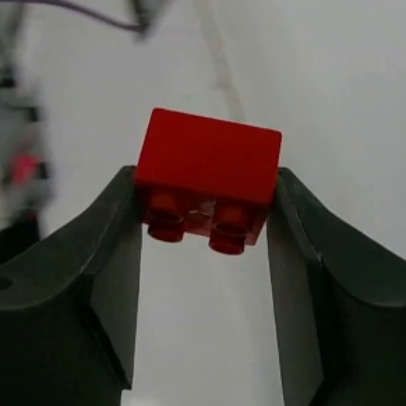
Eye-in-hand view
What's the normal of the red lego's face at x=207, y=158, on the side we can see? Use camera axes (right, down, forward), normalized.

(0.03, -0.29, -0.96)

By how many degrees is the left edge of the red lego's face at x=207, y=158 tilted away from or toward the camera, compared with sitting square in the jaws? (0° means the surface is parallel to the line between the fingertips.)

toward the camera by 3 degrees

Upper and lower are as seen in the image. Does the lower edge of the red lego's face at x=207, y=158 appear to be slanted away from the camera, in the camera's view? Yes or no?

no

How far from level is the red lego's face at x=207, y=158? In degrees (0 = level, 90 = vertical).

63 degrees

